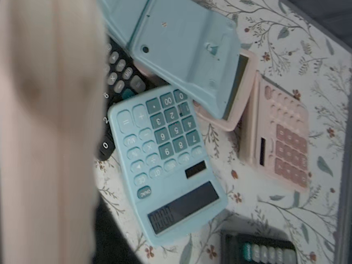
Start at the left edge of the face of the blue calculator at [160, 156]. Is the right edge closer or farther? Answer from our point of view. farther
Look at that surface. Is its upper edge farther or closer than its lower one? closer
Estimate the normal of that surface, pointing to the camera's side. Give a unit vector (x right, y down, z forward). [0.65, 0.13, -0.75]
